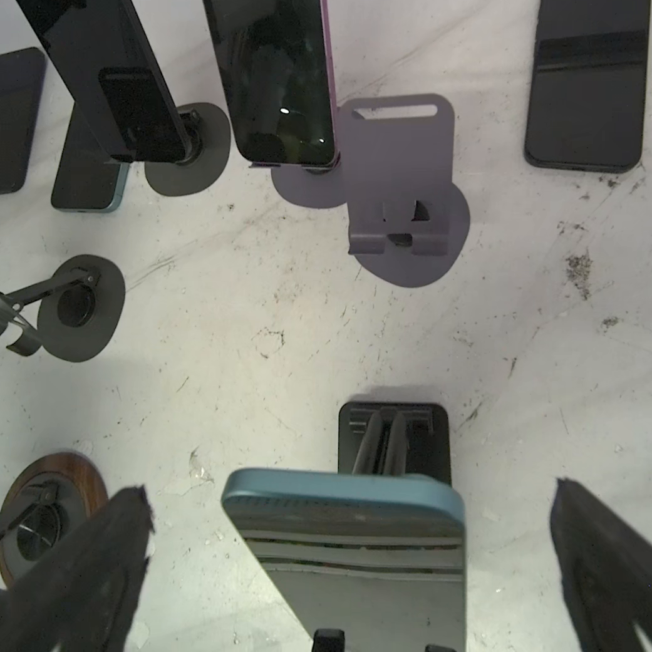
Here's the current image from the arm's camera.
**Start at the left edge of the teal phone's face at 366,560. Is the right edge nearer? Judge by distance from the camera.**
yes

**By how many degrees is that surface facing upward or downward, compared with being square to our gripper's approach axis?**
down by 11°

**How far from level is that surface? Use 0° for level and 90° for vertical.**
52°

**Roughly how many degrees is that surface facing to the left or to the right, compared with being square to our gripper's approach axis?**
left by 9°

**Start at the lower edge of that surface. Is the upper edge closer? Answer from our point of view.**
yes

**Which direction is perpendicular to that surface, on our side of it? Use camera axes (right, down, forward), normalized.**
(-0.17, 0.70, -0.69)

